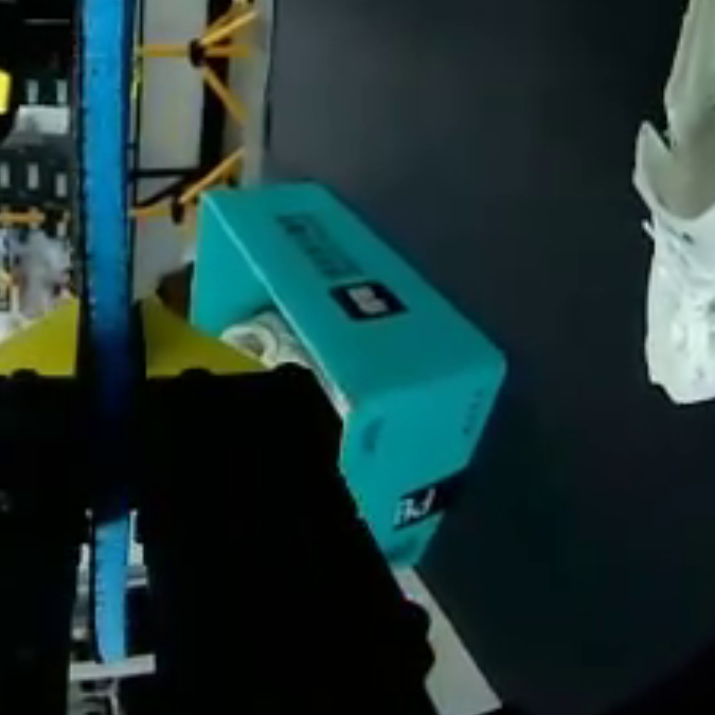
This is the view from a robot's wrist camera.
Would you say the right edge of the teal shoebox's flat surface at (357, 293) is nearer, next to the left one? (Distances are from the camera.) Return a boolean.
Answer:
false
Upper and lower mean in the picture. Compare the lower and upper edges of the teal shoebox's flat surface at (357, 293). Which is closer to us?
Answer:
lower
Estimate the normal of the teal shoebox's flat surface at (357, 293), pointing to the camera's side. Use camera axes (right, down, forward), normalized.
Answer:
x=0.17, y=-0.79, z=-0.59
